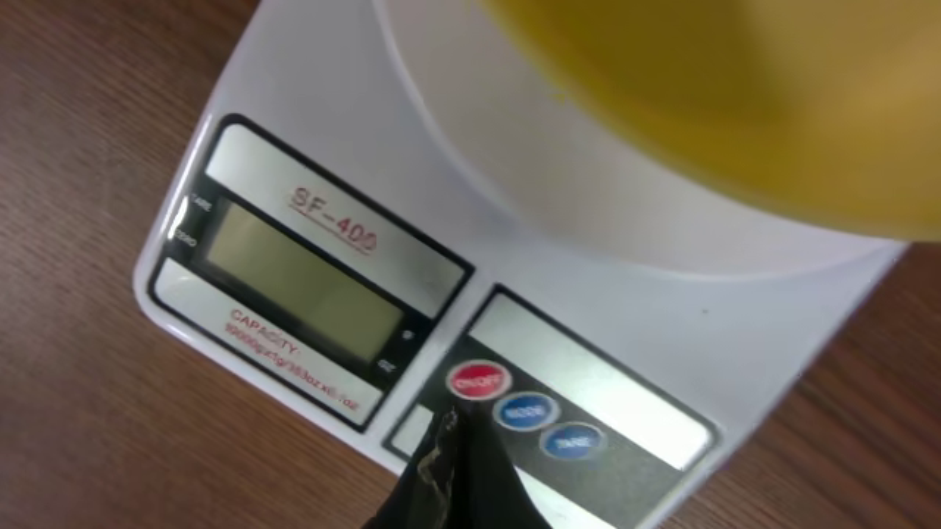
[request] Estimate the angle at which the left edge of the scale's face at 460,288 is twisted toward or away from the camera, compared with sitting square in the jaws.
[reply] 6° away
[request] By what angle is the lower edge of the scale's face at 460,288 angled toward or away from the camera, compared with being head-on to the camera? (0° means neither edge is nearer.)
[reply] 17° away
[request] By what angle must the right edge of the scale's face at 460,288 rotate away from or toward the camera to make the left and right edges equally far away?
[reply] Turn it 7° away from the camera
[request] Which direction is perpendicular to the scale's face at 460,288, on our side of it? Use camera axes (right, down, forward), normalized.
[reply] [-0.10, 0.24, -0.97]
